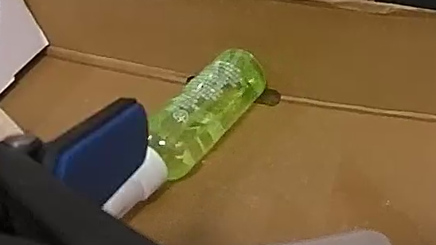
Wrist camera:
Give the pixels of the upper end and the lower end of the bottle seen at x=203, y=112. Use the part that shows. x=250, y=53 and x=157, y=170
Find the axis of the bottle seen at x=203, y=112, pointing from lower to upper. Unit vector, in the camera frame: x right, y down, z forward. x=0.51, y=-0.67, z=0.53
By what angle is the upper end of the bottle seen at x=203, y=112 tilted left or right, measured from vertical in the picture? 39° right
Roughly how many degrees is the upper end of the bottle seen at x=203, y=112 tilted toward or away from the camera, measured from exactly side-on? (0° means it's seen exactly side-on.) 33° away from the camera
